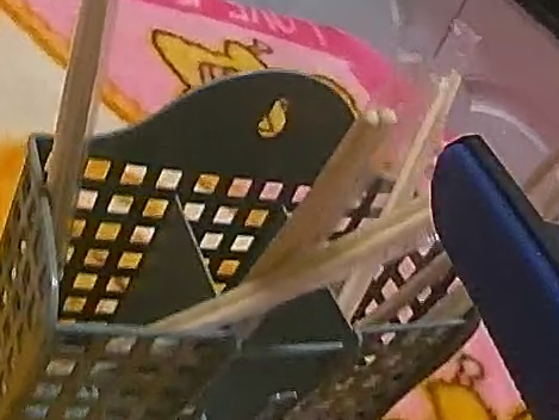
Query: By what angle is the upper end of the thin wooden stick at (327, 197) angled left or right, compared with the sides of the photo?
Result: 35 degrees right
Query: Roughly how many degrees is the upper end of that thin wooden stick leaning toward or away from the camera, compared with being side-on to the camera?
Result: 39 degrees toward
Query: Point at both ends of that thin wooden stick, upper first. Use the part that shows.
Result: (387, 108) and (263, 284)
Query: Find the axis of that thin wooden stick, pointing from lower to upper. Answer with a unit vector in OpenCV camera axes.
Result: (0.42, -0.63, -0.65)
